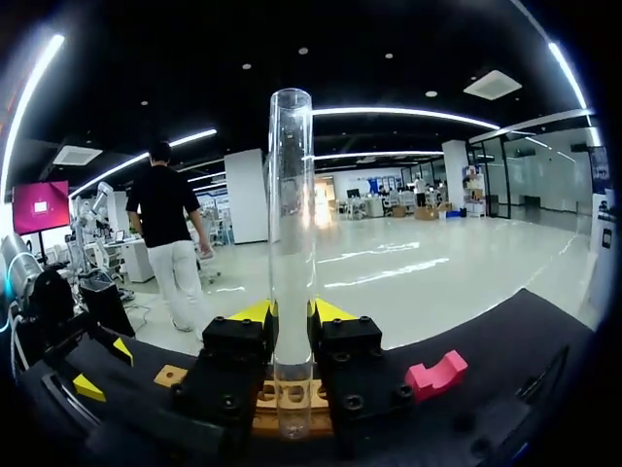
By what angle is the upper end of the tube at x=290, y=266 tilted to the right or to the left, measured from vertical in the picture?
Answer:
0 degrees
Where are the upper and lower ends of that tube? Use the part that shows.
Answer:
x=291, y=88 and x=294, y=439
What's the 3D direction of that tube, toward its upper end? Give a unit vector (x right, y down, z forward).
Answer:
[-0.01, -1.00, 0.02]
